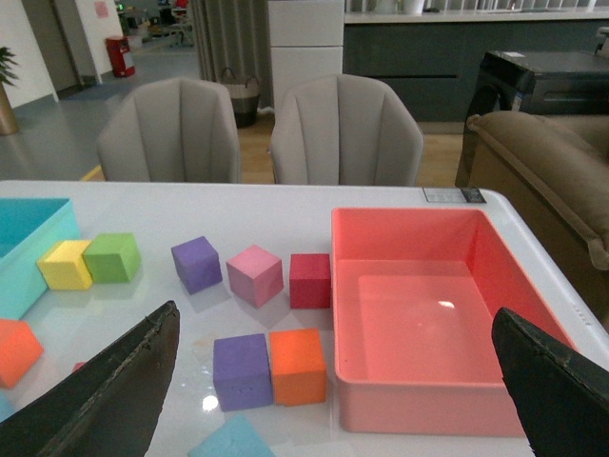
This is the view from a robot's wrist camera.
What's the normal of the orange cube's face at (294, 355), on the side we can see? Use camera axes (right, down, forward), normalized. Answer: x=0.00, y=-0.85, z=-0.53
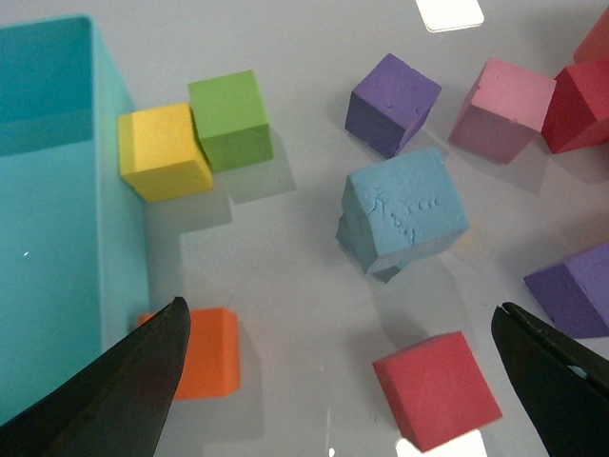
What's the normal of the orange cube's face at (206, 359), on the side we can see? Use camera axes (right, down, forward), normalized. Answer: x=0.01, y=-0.34, z=-0.94
